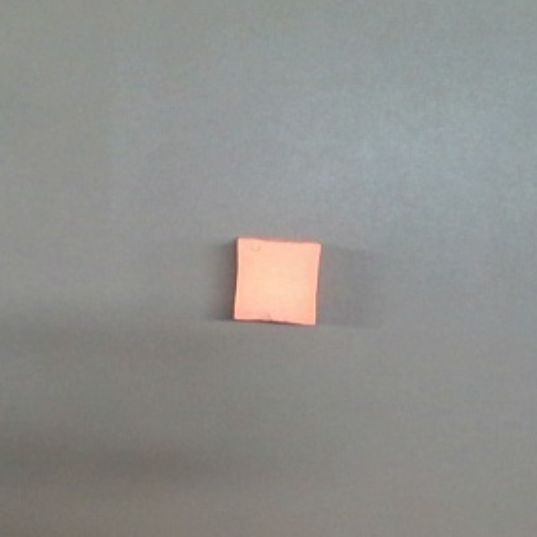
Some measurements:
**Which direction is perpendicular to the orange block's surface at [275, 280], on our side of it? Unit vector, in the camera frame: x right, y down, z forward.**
(-0.05, 0.02, -1.00)

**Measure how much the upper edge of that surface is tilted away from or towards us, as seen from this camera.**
Towards by 2°

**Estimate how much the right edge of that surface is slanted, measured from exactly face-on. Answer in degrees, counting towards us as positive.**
2

